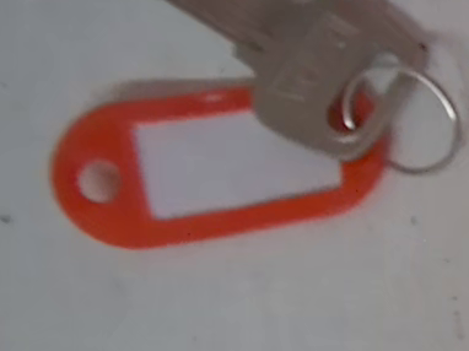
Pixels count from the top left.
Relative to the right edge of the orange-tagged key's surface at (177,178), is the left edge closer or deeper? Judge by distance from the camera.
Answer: Deeper.
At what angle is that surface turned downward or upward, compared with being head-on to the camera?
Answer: 3 degrees up.
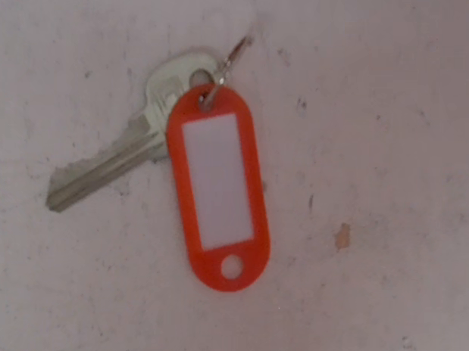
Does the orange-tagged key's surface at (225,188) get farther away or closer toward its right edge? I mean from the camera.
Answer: Farther away.
